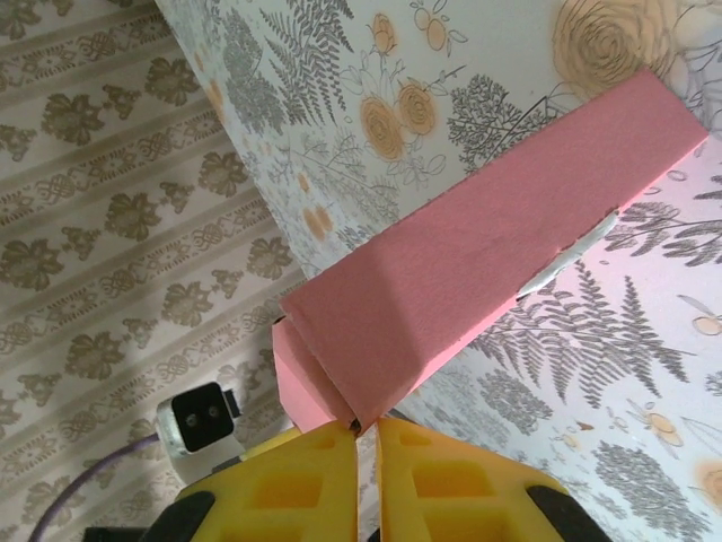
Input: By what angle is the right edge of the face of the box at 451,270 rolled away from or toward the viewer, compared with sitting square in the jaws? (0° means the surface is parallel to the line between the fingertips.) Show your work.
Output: Normal (right, down, forward): (0.12, -0.31, -0.94)
Line between the fingertips: (1.00, -0.02, -0.01)
Result: away by 8 deg
